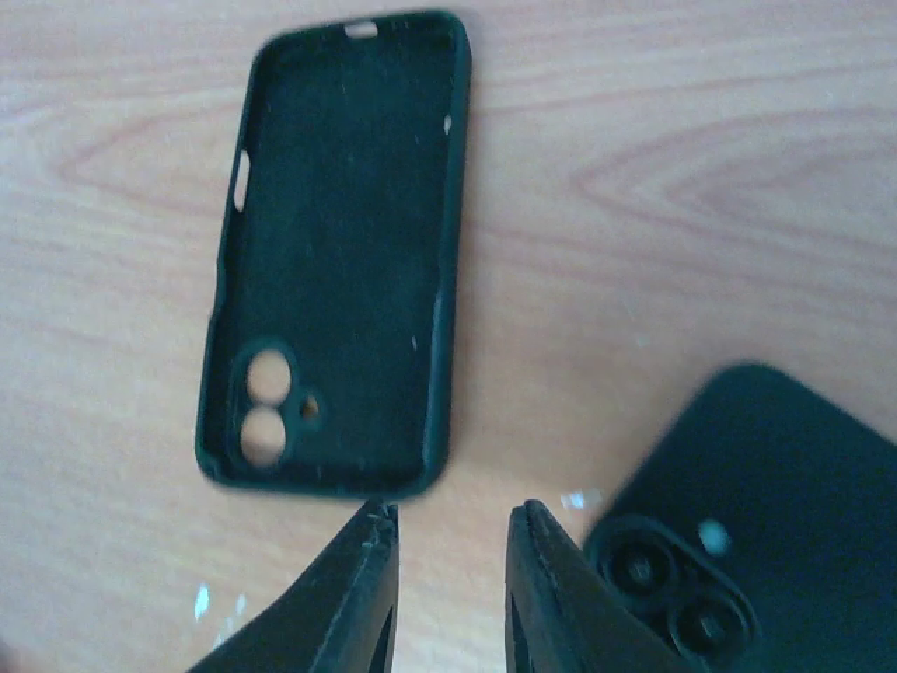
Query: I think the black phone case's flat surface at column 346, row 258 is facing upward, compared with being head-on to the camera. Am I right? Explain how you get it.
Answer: Normal (right, down, forward): (-0.29, -0.19, -0.94)
Result: Yep
